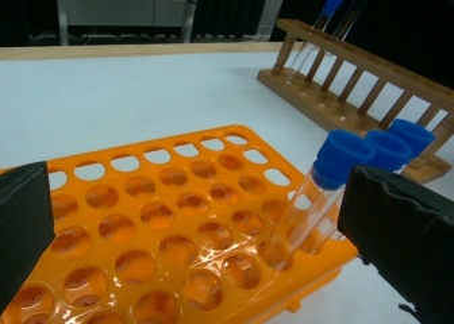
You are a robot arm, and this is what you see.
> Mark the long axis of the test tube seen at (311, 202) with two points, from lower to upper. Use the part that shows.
(269, 265) and (354, 135)
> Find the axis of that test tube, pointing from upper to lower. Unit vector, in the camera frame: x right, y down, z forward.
[-0.22, 0.73, 0.65]
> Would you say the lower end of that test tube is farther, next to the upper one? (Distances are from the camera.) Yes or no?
yes
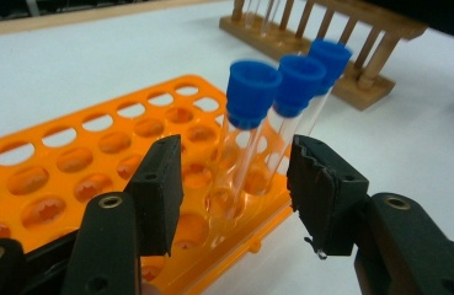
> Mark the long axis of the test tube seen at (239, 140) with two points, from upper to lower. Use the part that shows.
(257, 61) and (221, 217)
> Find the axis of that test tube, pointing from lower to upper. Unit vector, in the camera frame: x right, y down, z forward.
[0.12, -0.64, -0.76]
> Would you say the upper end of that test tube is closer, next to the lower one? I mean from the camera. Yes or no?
yes
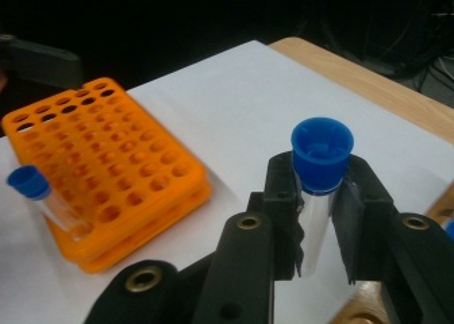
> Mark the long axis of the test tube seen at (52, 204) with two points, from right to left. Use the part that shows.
(85, 236) and (15, 170)
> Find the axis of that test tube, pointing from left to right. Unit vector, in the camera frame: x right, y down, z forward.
[0.00, 0.57, 0.82]
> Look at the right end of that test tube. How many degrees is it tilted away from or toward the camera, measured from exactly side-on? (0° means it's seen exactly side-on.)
away by 53 degrees
